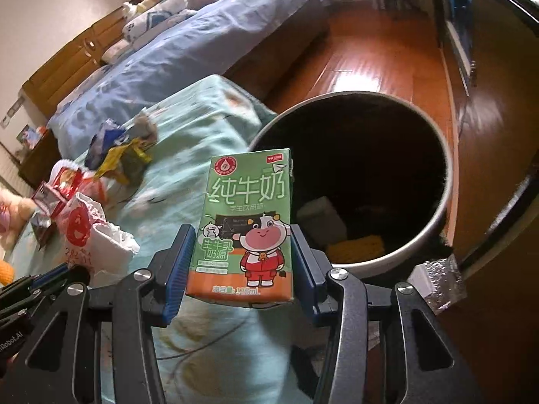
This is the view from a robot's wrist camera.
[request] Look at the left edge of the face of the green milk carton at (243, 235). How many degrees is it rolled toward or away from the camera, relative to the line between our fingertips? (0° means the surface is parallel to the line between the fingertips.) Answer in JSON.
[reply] {"direction": "away", "degrees": 15}
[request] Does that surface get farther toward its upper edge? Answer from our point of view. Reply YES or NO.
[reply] YES
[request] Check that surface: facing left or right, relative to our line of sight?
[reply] Left
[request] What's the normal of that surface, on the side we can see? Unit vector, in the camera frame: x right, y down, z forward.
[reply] (-0.14, -0.52, -0.84)
